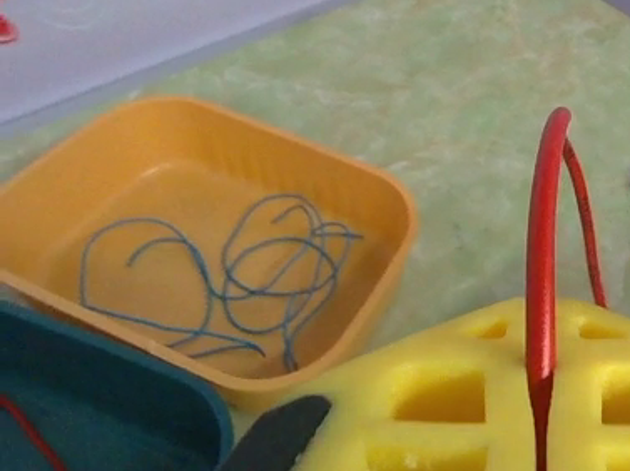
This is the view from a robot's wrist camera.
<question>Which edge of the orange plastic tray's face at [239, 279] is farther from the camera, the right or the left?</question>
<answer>Left</answer>
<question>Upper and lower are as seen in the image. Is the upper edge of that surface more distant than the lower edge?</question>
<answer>Yes</answer>
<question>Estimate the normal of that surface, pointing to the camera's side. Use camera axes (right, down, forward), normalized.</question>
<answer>x=-0.08, y=-0.59, z=-0.80</answer>
